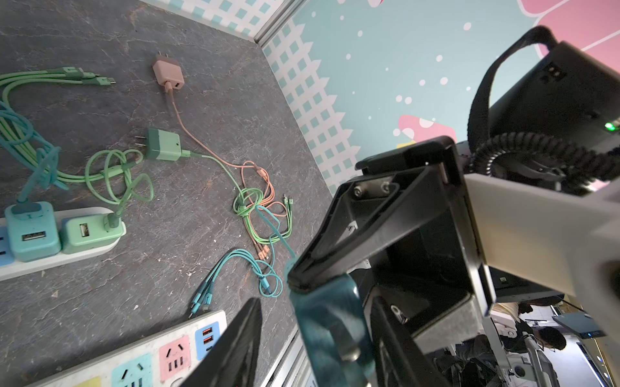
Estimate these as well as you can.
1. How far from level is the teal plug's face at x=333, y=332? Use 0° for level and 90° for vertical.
53°
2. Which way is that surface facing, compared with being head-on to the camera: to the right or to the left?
to the right
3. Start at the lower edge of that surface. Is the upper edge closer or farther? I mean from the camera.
closer
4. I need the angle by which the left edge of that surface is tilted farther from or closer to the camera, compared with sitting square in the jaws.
8° closer to the camera
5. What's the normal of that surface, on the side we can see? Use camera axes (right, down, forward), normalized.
(0.13, 0.12, -0.99)
